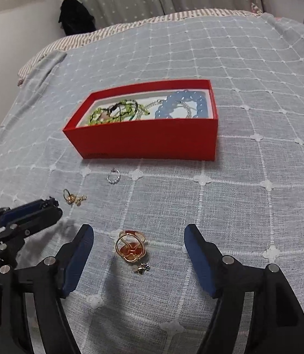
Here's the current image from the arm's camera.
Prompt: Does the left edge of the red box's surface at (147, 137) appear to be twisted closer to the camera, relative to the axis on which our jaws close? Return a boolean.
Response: false

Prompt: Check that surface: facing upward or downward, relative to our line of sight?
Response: down

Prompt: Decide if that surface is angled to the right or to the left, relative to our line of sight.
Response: left

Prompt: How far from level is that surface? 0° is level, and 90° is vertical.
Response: 90°

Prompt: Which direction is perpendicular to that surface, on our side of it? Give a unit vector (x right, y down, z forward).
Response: [-0.21, 0.82, -0.54]

